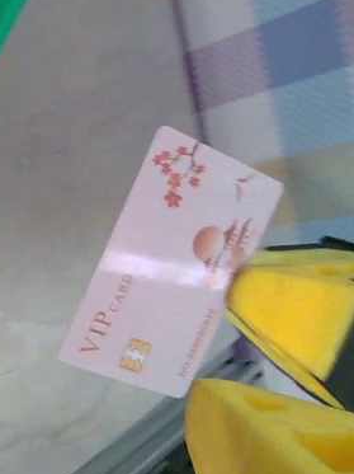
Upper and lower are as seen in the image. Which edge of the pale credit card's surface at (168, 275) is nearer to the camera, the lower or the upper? the upper edge
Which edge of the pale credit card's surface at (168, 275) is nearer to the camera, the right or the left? the left edge
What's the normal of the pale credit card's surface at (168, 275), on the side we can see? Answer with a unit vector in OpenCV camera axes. (0.47, 0.23, -0.85)
